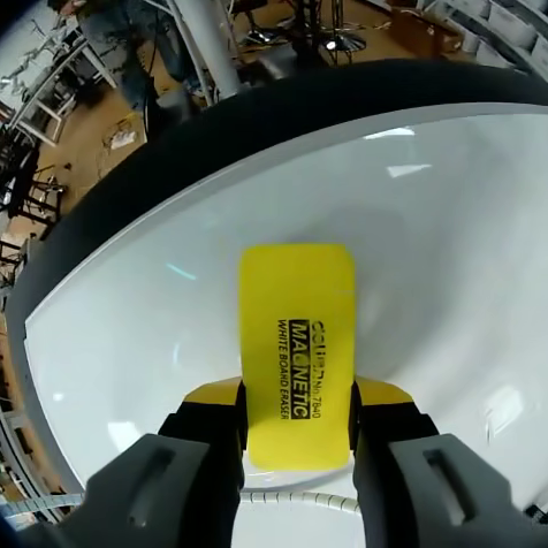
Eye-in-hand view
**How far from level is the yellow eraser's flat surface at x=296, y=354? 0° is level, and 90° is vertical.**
6 deg.

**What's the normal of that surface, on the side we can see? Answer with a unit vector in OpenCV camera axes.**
[-0.10, -0.11, -0.99]

